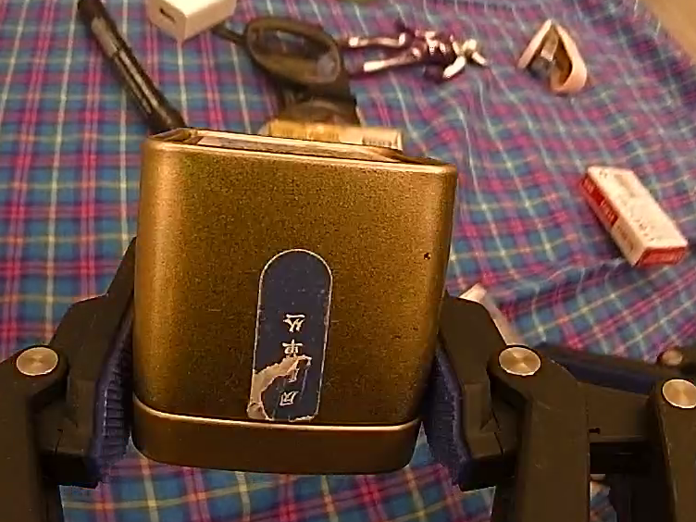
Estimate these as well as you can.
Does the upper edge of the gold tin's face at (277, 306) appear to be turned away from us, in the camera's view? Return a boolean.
false
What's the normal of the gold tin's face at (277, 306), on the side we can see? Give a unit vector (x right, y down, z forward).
x=0.14, y=0.22, z=-0.97
